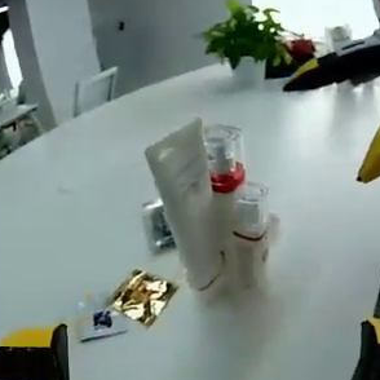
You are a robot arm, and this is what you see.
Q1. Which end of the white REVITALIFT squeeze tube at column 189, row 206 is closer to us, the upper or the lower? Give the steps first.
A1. Ends: lower column 207, row 289; upper column 172, row 123
Axis, upper to lower (right, down, forward): [0.18, 0.87, 0.47]
Result: the upper end

